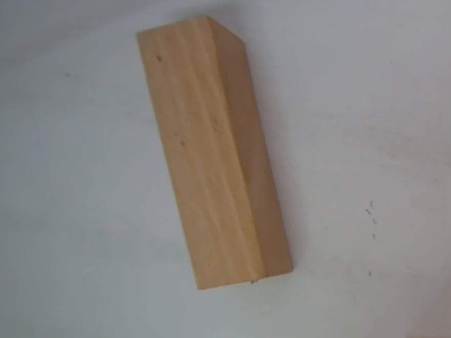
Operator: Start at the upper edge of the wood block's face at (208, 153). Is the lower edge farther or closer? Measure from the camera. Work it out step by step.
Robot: Normal (right, down, forward): (-0.66, -0.09, -0.75)
Result: Closer.
